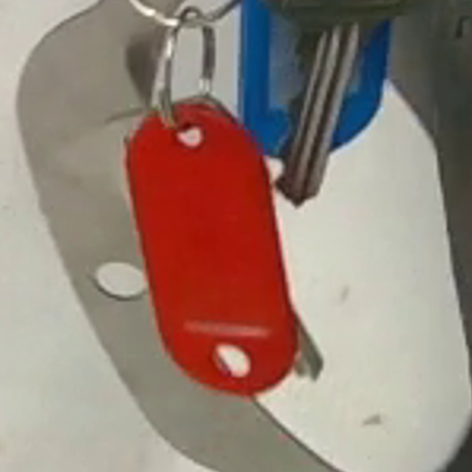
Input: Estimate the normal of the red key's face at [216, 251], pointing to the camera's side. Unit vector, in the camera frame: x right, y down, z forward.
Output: (-0.24, 0.61, -0.76)
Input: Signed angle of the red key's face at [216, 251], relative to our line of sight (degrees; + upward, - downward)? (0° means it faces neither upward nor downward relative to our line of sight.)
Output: -40
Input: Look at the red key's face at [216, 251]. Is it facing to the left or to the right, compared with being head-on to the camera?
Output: left
